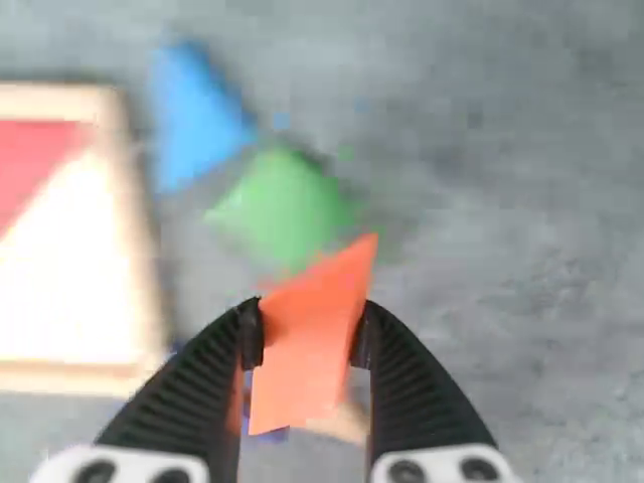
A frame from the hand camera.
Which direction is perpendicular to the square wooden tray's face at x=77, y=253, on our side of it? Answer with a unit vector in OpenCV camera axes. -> [-0.06, 0.46, -0.89]
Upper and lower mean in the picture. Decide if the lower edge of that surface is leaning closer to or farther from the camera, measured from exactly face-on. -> Farther
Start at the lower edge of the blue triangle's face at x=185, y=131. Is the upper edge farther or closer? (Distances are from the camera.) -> Closer
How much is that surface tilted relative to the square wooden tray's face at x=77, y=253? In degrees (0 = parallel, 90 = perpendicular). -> 10 degrees
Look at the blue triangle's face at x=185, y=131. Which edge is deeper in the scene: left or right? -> Left
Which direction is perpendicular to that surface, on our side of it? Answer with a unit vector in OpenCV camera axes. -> [-0.21, 0.38, -0.90]
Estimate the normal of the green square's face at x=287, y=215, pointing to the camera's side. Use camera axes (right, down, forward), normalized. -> [-0.19, 0.45, -0.88]
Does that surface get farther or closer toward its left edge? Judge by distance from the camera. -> Farther
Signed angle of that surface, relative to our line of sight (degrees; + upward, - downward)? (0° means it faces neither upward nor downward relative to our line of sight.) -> -24
